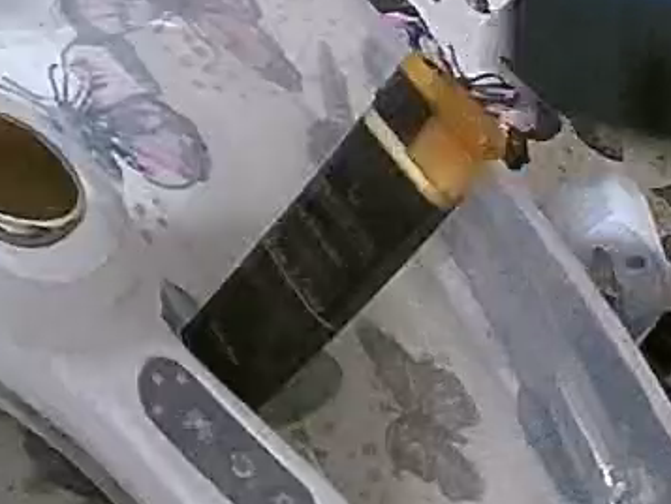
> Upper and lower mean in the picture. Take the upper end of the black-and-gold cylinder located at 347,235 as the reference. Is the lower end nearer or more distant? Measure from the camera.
More distant.
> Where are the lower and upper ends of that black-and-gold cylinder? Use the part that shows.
218,380 and 468,84
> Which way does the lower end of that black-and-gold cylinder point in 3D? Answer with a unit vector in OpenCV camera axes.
(-0.60, 0.66, 0.45)
